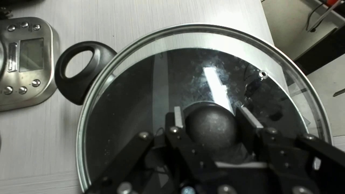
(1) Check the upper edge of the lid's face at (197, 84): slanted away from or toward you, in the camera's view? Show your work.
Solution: Normal (right, down, forward): x=-0.03, y=-0.24, z=-0.97
Result: Away.
